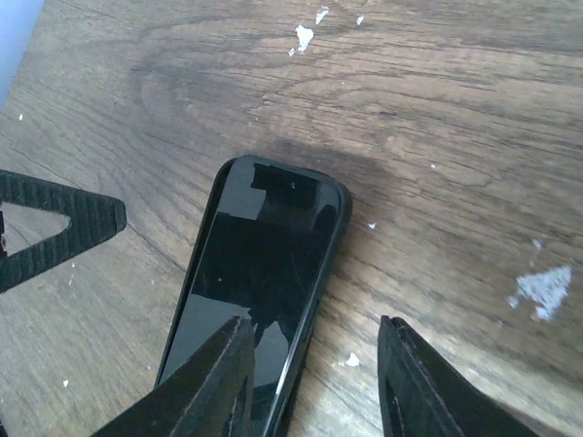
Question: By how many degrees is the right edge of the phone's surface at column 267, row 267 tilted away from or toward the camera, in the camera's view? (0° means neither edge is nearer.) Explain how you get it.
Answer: Normal (right, down, forward): (-0.61, -0.14, -0.78)
Result: 41° toward

